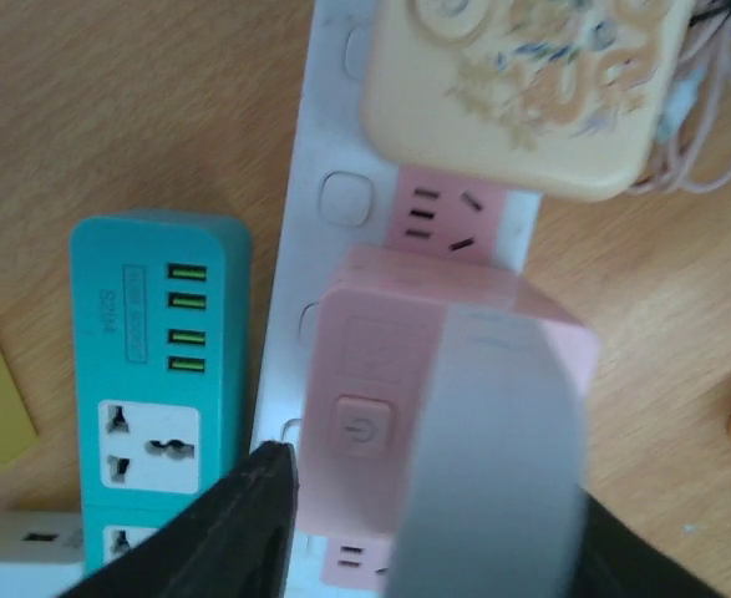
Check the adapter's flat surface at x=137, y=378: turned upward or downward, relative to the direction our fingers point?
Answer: Up.
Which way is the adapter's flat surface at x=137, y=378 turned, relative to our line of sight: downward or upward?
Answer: Down.
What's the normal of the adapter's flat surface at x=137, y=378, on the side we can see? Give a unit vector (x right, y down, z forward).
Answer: [-0.02, 0.24, -0.97]
